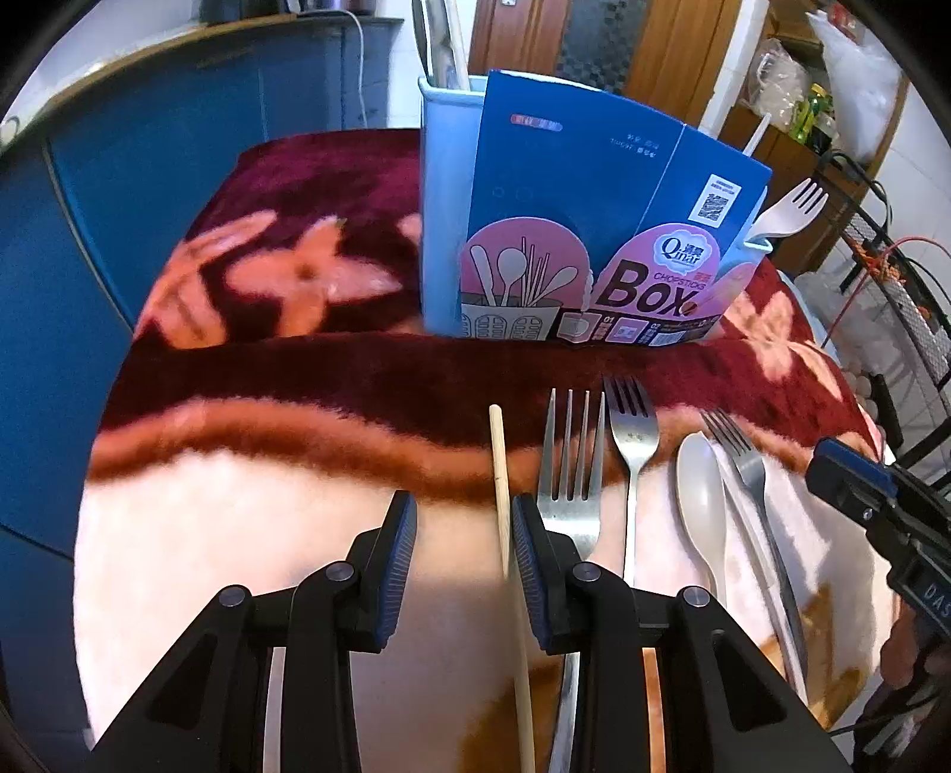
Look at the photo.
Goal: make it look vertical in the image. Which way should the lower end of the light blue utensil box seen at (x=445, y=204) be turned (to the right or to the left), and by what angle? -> Turn it right by 4 degrees.
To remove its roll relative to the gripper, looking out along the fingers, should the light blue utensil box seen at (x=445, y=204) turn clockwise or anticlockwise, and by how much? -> Turn it anticlockwise by 6 degrees.
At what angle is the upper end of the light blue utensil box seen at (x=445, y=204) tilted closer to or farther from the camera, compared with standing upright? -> Farther by 1 degree.
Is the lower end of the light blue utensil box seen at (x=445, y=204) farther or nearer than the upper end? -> Farther.
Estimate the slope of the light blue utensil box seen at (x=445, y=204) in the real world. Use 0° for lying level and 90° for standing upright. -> 88 degrees.
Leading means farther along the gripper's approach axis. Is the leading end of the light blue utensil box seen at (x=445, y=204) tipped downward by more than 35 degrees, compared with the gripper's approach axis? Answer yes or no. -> Yes.
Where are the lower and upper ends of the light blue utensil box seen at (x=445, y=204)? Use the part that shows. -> (x=438, y=334) and (x=455, y=77)
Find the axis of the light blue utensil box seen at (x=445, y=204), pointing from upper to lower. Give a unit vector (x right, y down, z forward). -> [-0.11, 0.56, 0.82]
